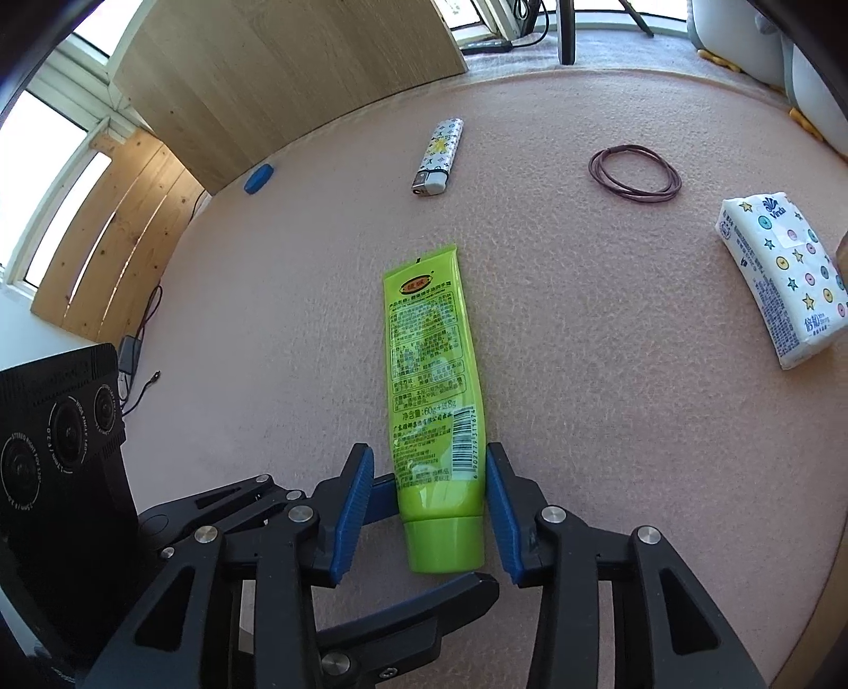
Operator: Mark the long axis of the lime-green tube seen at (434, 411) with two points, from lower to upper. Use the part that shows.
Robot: (447, 574) and (420, 248)
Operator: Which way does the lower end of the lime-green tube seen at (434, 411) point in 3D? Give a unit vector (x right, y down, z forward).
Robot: [0.07, 0.85, -0.52]
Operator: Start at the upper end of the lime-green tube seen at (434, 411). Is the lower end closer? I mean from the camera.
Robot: yes
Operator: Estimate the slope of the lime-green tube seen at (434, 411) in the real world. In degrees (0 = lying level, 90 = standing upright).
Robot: 5°
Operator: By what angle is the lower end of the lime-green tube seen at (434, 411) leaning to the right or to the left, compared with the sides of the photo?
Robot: 5° to the right
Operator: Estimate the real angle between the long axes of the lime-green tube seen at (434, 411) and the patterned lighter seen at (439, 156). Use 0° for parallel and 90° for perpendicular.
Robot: 24°
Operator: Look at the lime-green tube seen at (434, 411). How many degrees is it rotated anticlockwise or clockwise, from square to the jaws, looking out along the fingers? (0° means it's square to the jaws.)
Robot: 5° anticlockwise
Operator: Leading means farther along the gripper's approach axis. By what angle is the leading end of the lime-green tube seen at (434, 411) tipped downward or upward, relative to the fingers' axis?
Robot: 48° upward
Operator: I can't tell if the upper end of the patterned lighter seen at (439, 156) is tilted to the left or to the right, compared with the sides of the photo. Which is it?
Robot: to the right
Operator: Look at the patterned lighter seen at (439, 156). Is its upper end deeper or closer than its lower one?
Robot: deeper
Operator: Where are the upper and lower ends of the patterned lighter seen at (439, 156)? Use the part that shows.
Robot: (454, 116) and (425, 197)
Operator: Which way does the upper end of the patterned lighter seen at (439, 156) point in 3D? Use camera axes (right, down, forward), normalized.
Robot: [0.24, -0.94, 0.25]
